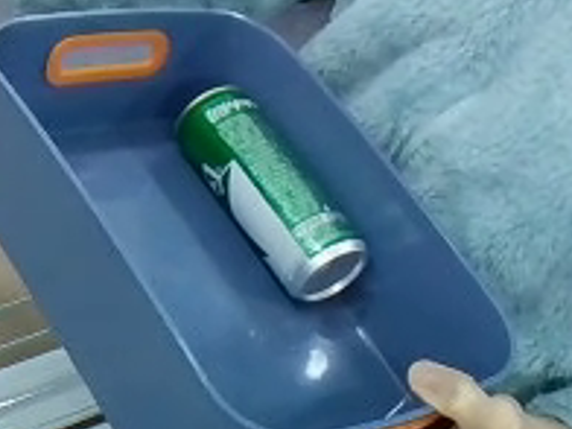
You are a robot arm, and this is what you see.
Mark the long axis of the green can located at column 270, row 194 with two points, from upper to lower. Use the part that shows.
column 193, row 101 and column 345, row 289

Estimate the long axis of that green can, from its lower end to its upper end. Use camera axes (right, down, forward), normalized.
x=-0.55, y=-0.71, z=0.44

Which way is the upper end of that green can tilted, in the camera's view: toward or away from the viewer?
Away from the viewer

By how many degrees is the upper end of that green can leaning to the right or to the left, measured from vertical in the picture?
39 degrees to the left

